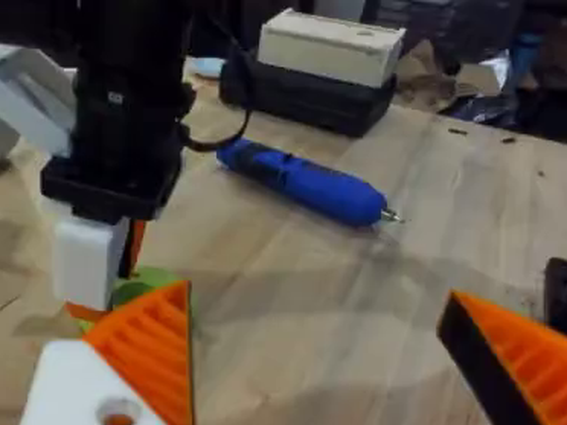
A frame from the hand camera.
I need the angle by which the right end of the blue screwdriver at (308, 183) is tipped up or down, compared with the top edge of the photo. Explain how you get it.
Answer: Ends: right (401, 221); left (219, 146)
Result: Down by 22°.
